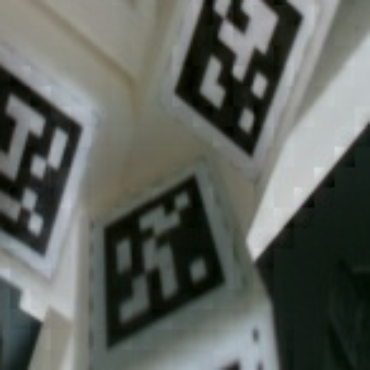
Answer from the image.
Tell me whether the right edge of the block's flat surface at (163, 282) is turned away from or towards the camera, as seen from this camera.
Towards.
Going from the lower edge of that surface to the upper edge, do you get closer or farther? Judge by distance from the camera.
Farther.
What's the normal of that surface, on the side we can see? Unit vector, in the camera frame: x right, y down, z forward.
[-0.26, -0.81, -0.53]
